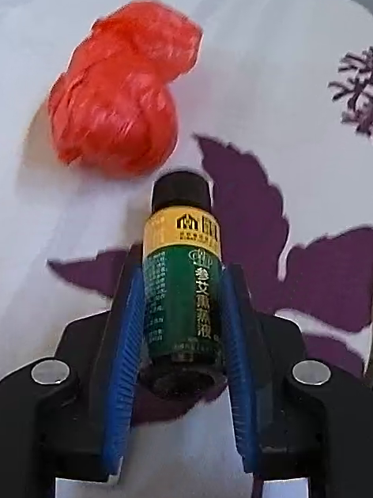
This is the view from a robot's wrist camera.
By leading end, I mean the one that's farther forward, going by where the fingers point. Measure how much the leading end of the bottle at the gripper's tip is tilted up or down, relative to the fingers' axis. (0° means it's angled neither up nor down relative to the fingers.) up by 27 degrees
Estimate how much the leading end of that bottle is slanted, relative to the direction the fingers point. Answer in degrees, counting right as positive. -1
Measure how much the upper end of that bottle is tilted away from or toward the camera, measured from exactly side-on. away by 36 degrees
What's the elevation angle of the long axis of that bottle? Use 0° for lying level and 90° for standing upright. 2 degrees
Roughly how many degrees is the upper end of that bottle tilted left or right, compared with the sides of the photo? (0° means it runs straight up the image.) left by 1 degree
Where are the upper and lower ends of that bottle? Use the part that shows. (179,170) and (184,398)
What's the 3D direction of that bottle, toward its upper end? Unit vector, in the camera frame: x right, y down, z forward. x=-0.02, y=-0.79, z=0.61
